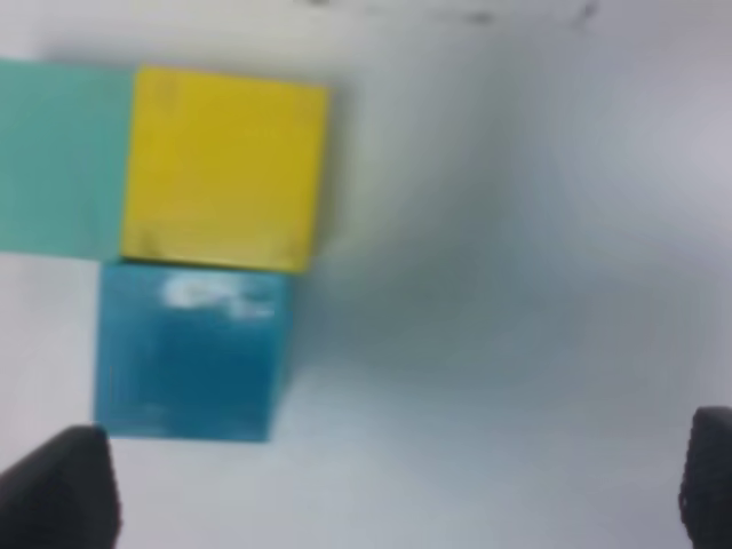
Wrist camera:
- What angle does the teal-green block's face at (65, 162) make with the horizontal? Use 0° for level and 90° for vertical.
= 3°
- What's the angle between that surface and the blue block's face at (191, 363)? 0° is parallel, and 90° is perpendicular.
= 2°
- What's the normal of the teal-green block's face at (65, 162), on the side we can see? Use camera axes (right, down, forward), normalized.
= [0.03, 0.03, -1.00]
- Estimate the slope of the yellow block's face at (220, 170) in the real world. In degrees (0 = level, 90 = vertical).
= 3°
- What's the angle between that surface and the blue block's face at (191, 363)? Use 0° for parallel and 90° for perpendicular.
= 2°
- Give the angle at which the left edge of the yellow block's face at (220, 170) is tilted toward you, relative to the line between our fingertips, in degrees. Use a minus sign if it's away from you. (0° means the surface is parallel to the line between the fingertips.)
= 4
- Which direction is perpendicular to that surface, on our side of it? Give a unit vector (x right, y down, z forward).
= [0.07, 0.06, -1.00]
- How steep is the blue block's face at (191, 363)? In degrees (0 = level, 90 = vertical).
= 1°
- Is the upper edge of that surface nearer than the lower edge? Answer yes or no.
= Yes
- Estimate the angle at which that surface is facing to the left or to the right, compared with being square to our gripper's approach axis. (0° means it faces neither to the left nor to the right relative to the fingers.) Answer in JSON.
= {"direction": "right", "degrees": 2}
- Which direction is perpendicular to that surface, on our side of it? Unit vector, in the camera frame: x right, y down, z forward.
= [0.05, 0.08, -1.00]
